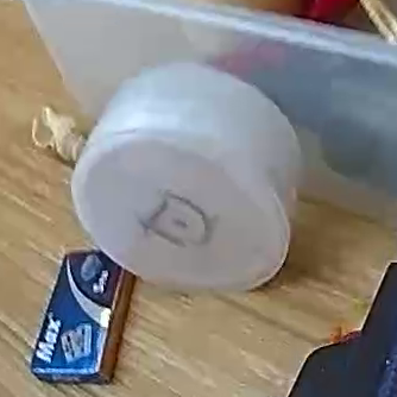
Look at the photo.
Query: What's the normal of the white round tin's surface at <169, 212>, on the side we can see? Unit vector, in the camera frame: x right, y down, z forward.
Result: (-0.28, 0.68, -0.68)
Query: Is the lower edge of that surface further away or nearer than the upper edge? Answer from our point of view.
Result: Further away
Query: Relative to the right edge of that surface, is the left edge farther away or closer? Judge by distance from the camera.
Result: Farther away
